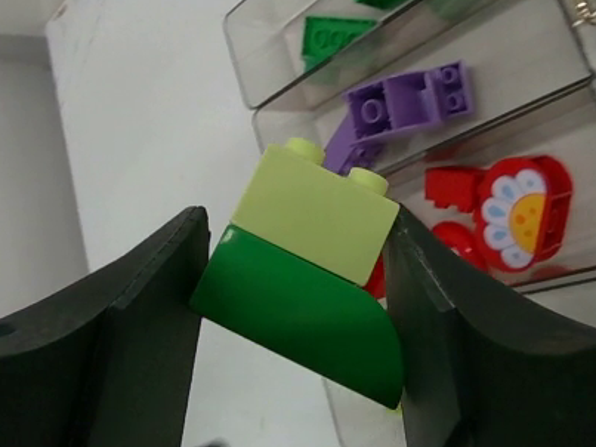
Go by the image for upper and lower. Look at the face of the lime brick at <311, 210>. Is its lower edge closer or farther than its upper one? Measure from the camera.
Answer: Closer.
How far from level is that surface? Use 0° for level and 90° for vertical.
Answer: 53 degrees.
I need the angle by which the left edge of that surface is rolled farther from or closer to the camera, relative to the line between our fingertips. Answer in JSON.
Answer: {"direction": "closer", "degrees": 5}
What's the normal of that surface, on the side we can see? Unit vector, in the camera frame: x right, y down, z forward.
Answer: x=0.05, y=-0.25, z=-0.97
